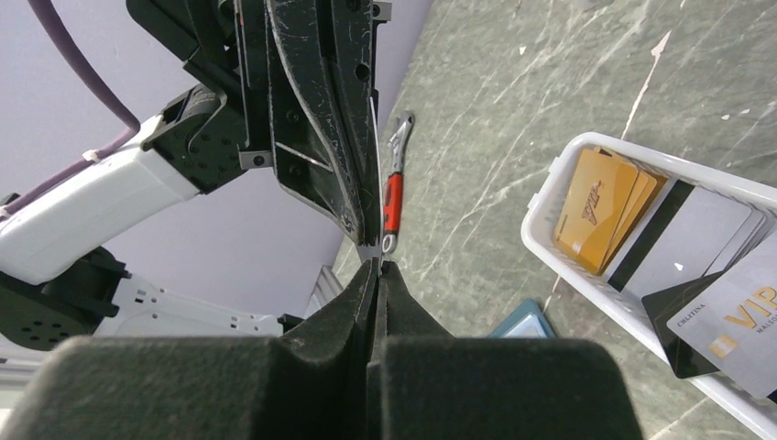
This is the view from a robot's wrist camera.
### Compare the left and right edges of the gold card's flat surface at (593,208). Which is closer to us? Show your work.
Normal (right, down, forward): x=-0.94, y=-0.02, z=-0.33
Result: Right.

